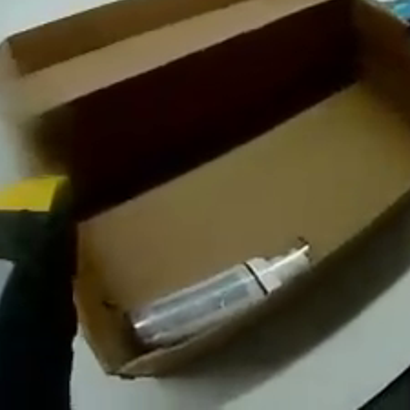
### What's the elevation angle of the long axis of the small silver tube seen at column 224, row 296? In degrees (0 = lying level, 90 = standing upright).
3°

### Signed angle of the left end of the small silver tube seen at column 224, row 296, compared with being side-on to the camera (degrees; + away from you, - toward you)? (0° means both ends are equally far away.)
-6

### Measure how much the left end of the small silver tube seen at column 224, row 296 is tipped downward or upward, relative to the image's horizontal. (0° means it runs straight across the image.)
24° down

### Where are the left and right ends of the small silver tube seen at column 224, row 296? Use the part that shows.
column 134, row 331 and column 311, row 251

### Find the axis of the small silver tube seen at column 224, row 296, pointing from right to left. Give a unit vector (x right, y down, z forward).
(-0.90, 0.40, -0.17)

